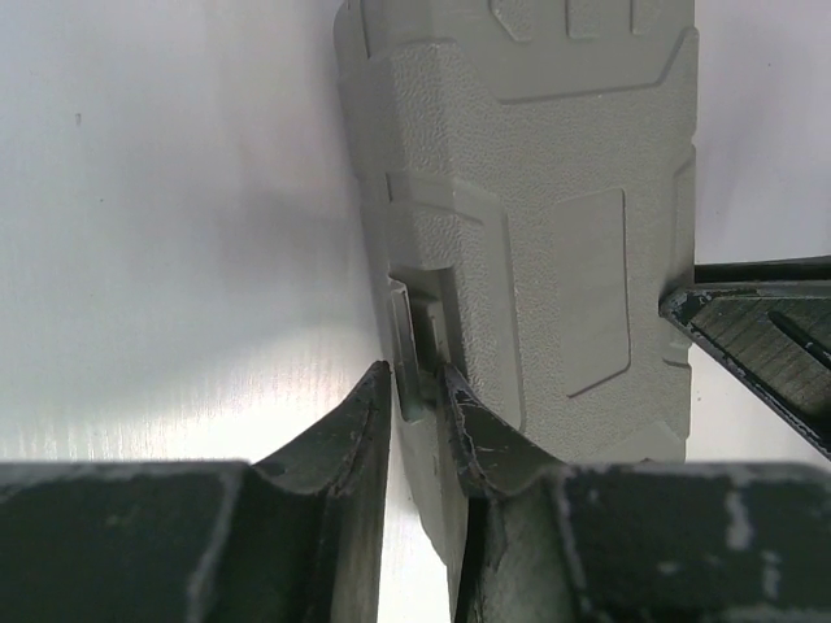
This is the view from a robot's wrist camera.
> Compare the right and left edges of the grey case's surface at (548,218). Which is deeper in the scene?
right
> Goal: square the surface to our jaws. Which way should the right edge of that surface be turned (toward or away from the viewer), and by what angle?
turn it toward the viewer by 29 degrees
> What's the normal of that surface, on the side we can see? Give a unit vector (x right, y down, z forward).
(0.48, 0.19, -0.85)
